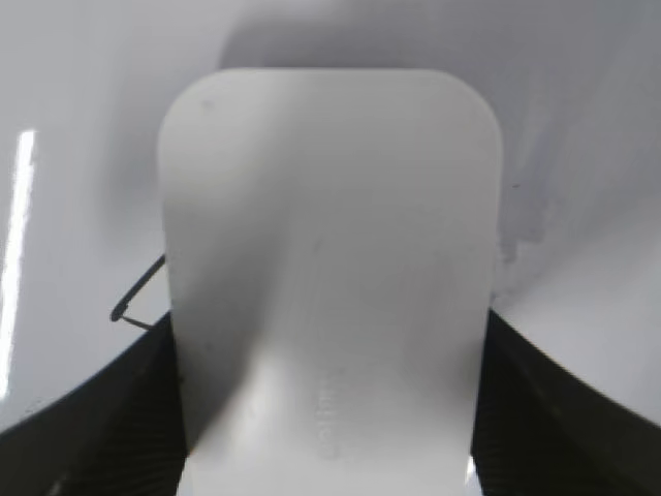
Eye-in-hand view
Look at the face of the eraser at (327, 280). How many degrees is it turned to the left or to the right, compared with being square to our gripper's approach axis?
3 deg left.
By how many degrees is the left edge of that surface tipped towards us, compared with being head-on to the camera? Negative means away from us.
-1
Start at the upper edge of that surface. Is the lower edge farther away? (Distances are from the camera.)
Yes.
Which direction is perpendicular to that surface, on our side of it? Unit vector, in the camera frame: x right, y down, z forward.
x=-0.02, y=0.29, z=-0.96
